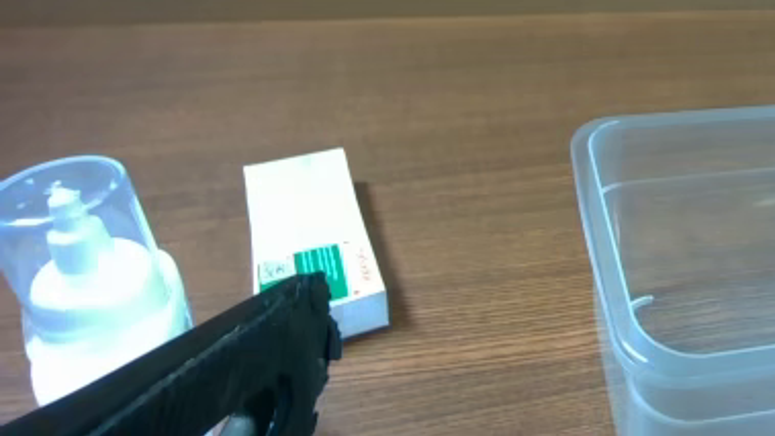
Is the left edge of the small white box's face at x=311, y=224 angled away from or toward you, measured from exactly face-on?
away from me
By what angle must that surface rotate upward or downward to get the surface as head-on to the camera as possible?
turn it downward by 51°
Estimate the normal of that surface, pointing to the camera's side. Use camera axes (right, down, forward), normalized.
x=-0.17, y=-0.76, z=-0.63
